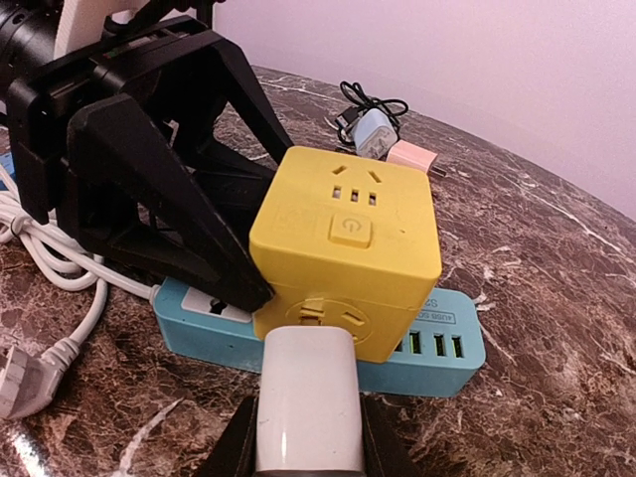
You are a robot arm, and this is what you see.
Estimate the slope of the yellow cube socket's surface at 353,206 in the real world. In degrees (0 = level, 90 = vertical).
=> 6 degrees
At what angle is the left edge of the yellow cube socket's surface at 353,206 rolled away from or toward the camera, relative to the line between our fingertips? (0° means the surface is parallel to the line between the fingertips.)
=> 6 degrees toward
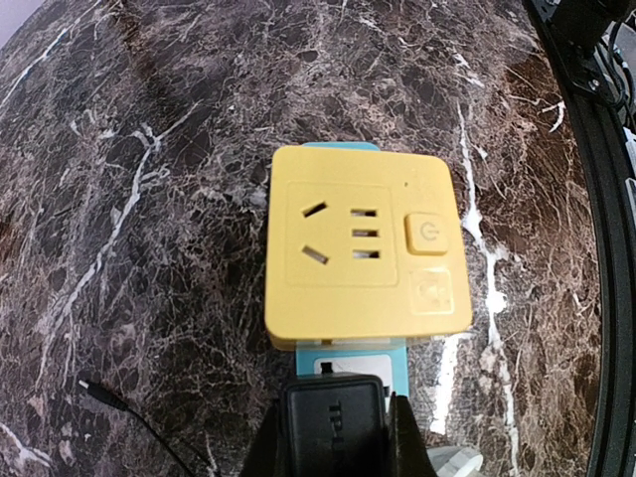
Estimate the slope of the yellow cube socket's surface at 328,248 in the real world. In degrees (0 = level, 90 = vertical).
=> 4 degrees
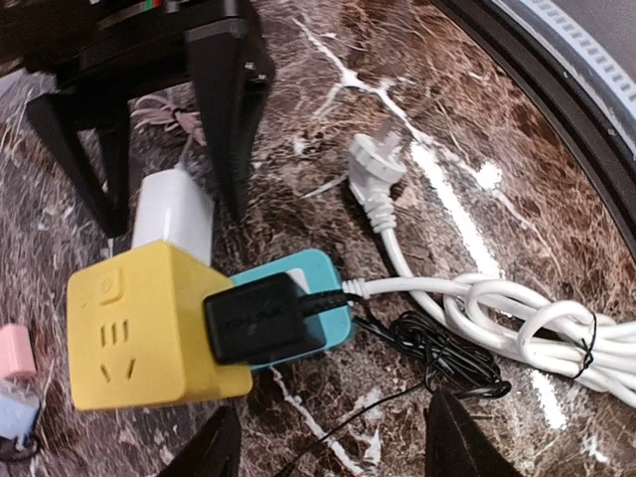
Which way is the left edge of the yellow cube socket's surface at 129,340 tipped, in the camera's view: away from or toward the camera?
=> Away
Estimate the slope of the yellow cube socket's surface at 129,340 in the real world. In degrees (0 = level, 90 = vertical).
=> 4 degrees
